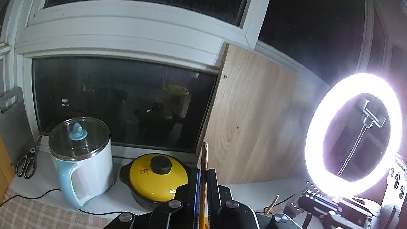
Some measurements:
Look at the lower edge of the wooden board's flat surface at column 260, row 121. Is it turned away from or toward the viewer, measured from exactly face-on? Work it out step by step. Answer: Normal (right, down, forward): x=0.30, y=0.31, z=-0.90
Result: Away from the viewer
